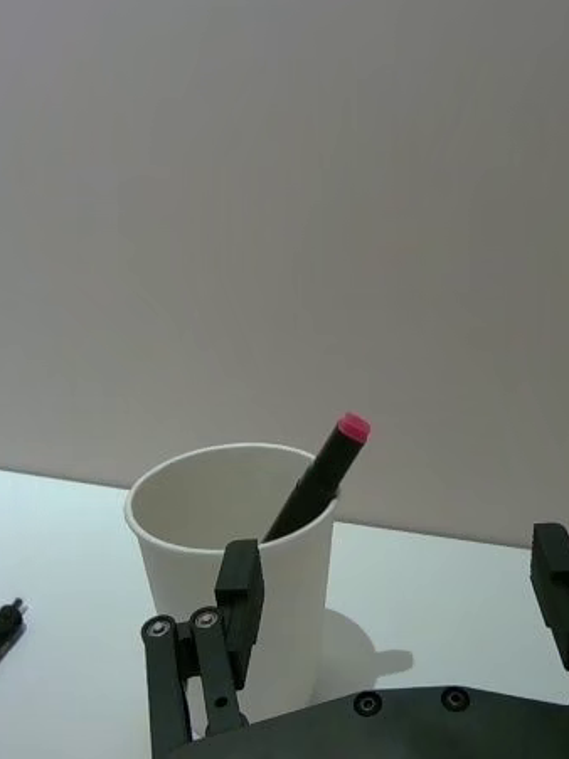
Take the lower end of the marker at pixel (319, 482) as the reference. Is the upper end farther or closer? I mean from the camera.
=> Closer
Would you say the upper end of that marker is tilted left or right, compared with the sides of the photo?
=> Right
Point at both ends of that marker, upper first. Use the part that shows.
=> (363, 419) and (272, 547)
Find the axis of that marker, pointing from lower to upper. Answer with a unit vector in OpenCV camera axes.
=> x=0.55, y=-0.81, z=-0.20
